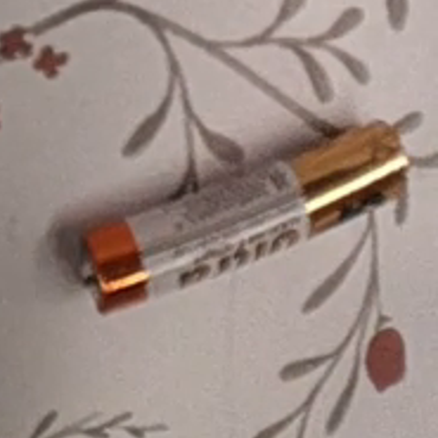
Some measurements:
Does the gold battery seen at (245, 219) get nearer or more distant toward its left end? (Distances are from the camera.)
Nearer
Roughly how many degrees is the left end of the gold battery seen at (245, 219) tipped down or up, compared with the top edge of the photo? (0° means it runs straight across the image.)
Down by 22 degrees
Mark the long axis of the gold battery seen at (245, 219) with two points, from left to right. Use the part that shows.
(83, 278) and (405, 148)
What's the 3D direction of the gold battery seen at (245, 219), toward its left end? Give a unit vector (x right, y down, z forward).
[-0.91, 0.31, -0.27]
